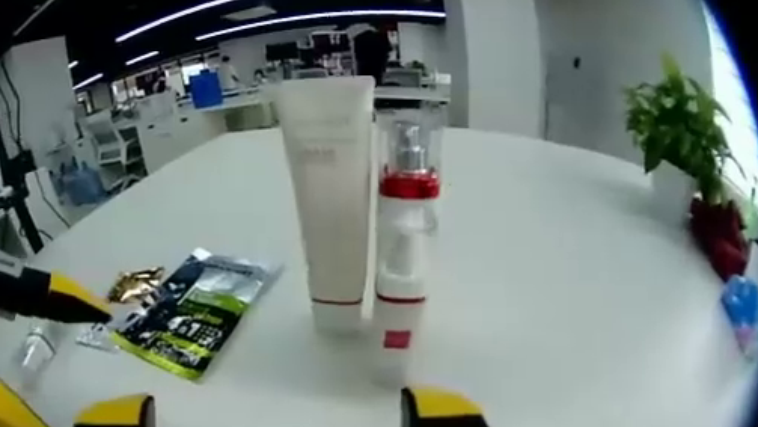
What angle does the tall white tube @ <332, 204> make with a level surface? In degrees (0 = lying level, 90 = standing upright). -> 86 degrees
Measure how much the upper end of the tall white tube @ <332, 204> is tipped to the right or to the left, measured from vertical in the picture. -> 4 degrees to the left
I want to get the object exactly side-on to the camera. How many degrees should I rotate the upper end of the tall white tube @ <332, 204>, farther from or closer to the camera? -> turn it 23 degrees farther from the camera
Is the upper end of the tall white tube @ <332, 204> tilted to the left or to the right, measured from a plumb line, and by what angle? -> 1 degree to the left
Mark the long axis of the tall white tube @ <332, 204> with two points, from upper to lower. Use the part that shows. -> <319, 78> and <339, 331>
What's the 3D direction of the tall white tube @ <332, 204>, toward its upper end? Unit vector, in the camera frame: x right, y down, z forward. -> [0.00, -0.93, -0.37]
